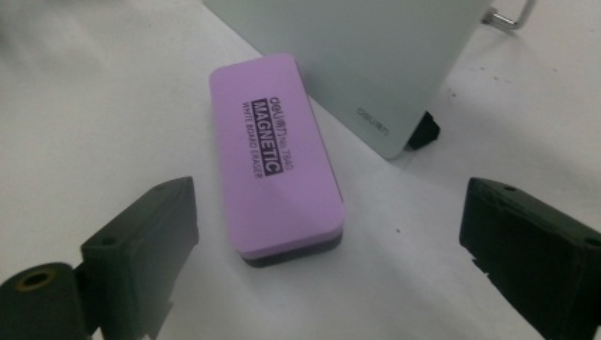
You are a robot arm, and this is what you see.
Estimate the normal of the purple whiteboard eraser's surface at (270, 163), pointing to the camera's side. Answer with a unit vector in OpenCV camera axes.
x=-0.08, y=-0.50, z=-0.86
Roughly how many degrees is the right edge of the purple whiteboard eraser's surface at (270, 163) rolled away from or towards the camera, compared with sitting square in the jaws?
Towards by 5°.
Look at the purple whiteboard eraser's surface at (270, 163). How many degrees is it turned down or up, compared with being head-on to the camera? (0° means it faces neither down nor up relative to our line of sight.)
Up by 32°.
